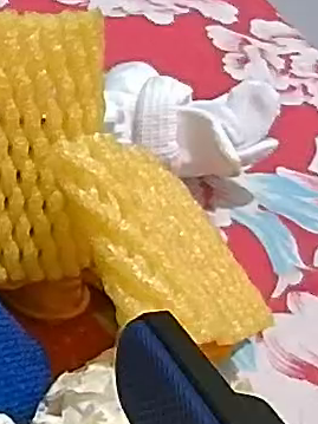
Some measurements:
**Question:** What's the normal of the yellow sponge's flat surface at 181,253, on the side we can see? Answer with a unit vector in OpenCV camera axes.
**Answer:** x=0.82, y=-0.47, z=-0.33

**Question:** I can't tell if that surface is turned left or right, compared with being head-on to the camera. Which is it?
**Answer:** Right.

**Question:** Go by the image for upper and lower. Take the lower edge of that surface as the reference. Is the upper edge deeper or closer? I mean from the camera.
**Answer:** Deeper.

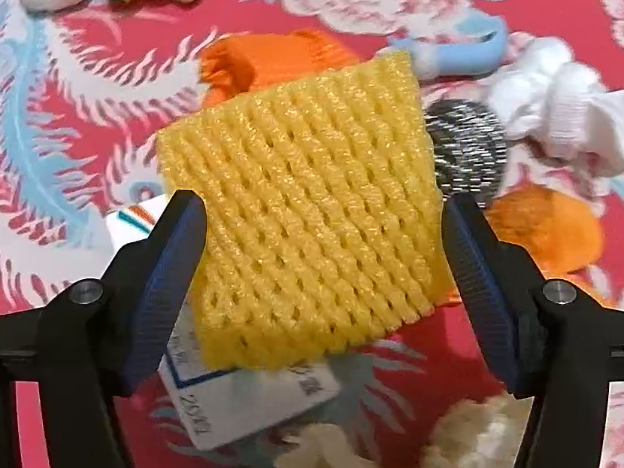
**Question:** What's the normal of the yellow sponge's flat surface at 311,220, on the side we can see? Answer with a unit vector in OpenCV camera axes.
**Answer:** x=0.05, y=0.19, z=-0.98

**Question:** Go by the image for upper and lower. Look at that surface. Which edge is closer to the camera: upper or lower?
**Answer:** The upper edge.

